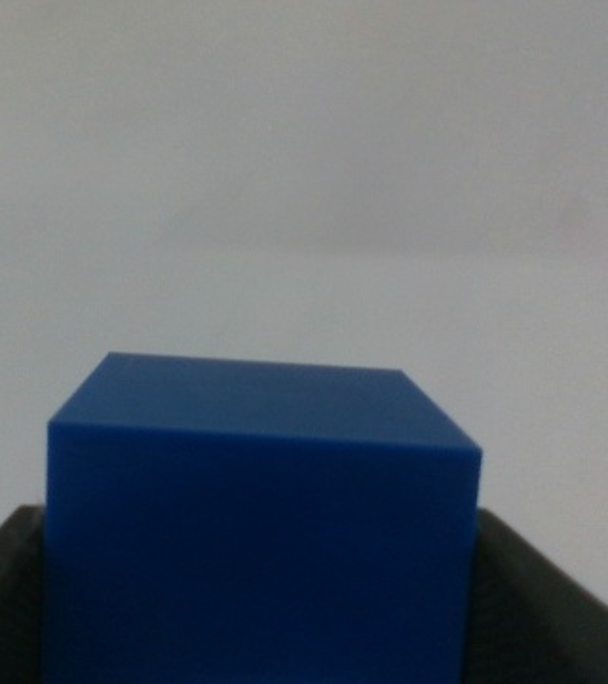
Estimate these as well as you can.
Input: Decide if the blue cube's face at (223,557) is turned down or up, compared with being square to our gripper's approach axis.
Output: Up.
